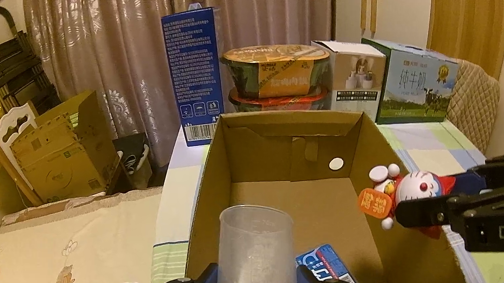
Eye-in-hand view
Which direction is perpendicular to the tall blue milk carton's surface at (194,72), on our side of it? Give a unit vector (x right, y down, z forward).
x=0.06, y=0.53, z=-0.84
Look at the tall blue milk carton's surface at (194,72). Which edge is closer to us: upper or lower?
upper
